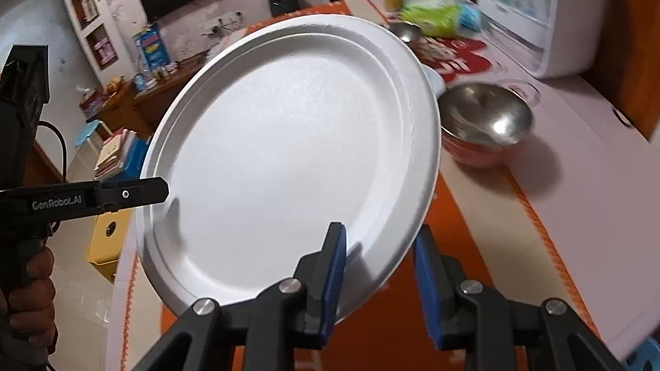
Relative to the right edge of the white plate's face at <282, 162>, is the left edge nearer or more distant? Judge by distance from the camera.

More distant

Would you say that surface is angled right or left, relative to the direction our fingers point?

Left

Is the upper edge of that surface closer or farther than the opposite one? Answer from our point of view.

Farther

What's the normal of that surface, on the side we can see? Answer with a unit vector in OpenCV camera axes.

(-0.38, -0.33, -0.86)

